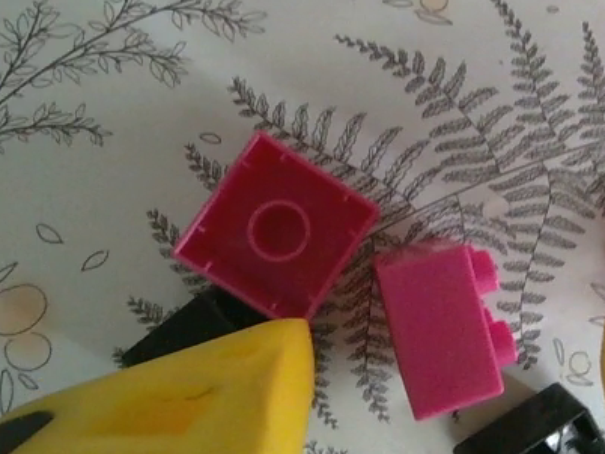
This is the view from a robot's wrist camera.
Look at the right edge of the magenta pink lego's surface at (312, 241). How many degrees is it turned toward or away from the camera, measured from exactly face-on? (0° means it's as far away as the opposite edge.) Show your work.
Normal (right, down, forward): x=-0.11, y=0.09, z=-0.99
Result: Toward by 5 deg
